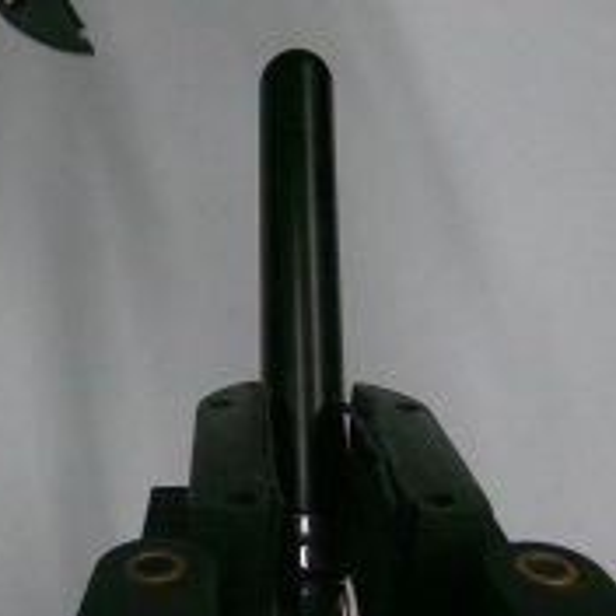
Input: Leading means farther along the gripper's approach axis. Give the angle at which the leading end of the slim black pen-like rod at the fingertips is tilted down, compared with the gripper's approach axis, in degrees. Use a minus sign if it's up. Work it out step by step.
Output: Ends: upper (298,50); lower (304,512)
Axis, lower to upper (right, down, forward): x=-0.02, y=-0.96, z=0.27
Fingers: x=-0.09, y=-0.17, z=0.98
Result: -64
